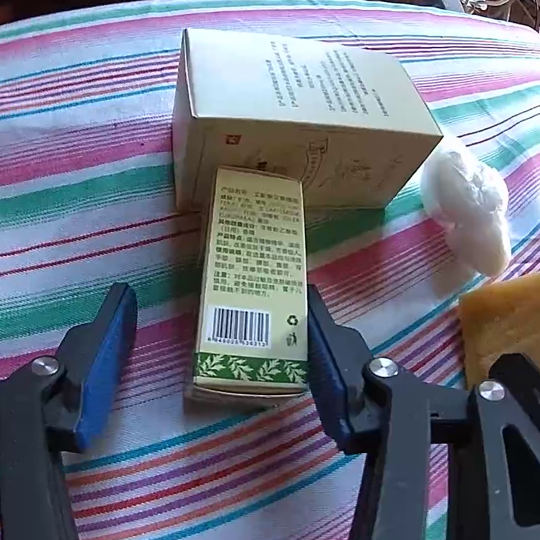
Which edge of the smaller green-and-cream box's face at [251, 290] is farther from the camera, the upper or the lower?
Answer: upper
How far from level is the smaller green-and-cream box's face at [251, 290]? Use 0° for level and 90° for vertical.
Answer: 2 degrees
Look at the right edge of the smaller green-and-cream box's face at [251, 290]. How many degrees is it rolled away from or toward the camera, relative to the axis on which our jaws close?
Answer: 9 degrees away
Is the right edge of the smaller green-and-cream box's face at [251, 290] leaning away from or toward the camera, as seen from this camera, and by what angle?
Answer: 16 degrees away
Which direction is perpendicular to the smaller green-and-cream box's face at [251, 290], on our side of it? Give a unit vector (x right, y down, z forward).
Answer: (0.29, -0.40, -0.87)
